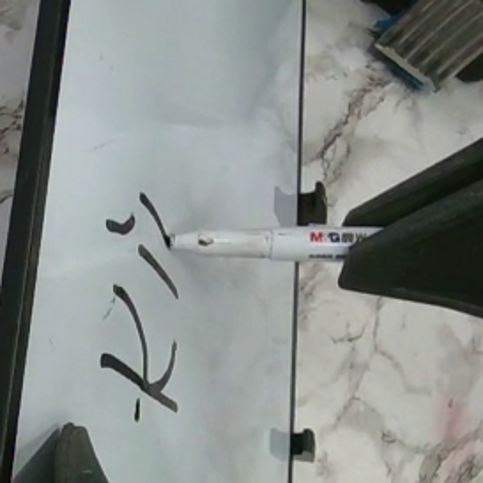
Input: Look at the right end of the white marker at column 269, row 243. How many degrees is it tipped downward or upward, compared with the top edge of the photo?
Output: 0°
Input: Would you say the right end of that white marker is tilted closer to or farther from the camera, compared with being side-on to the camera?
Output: Closer
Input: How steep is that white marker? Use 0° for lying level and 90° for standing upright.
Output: 50°
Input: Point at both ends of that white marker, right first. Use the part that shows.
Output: column 378, row 243 and column 168, row 243
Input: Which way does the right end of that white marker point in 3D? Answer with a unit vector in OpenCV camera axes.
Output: (0.97, 0.02, -0.22)
